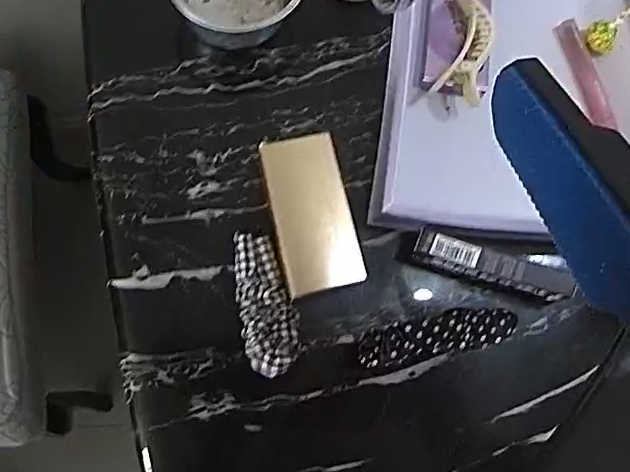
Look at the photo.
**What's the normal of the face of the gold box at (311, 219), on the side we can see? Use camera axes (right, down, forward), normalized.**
x=0.11, y=-0.17, z=-0.98

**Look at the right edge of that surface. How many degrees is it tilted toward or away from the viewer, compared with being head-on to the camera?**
Away by 6 deg.

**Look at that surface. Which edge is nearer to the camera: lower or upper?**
Lower.

